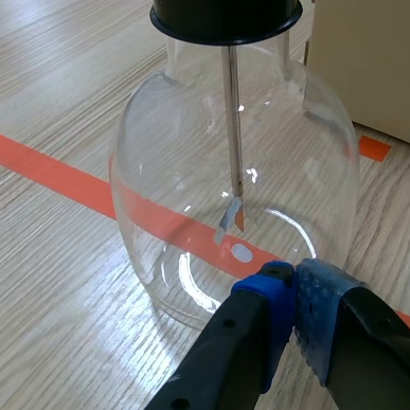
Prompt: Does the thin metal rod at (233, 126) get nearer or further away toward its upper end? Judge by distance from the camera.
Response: Nearer.

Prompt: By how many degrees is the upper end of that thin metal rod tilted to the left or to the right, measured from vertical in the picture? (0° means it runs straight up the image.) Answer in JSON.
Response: {"direction": "left", "degrees": 3}

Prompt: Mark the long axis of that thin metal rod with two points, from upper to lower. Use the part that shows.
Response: (228, 46) and (237, 197)

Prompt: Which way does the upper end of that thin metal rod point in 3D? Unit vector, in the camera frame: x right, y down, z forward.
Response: [-0.09, -0.89, -0.45]

